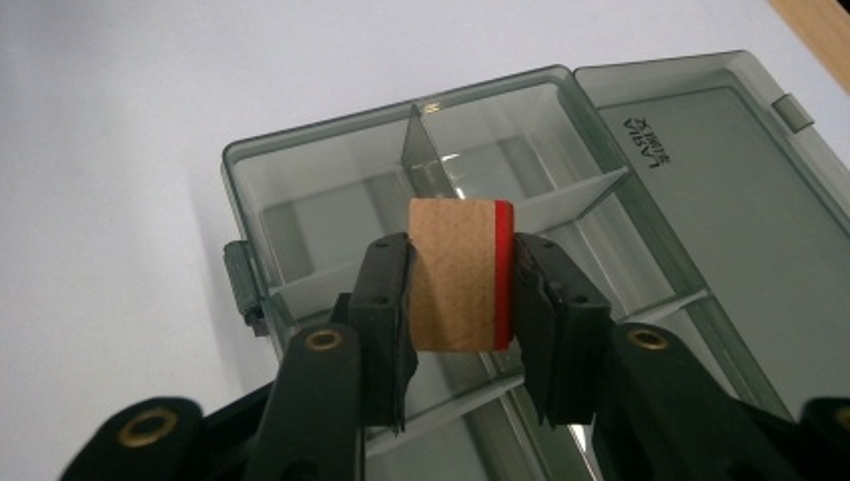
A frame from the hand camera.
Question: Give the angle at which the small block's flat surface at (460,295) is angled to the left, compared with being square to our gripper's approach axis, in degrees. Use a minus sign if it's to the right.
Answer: 0

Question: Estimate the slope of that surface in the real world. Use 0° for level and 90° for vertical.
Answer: 27°

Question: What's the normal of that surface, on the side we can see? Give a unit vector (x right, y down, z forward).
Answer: [0.01, 0.06, -1.00]

